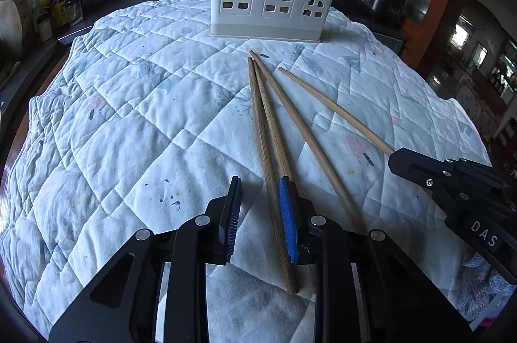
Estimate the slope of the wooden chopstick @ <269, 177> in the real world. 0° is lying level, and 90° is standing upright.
1 degree.
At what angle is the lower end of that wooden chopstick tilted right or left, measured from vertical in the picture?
10 degrees right.
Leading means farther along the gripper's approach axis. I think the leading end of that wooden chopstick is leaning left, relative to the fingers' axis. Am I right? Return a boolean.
True
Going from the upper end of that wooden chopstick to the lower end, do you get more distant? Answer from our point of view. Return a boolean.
False
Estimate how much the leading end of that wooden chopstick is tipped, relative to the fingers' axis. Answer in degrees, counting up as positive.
37
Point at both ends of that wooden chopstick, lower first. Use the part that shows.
<290, 294> and <248, 57>
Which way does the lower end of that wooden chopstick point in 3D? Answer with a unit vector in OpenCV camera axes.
[0.13, 0.89, -0.44]
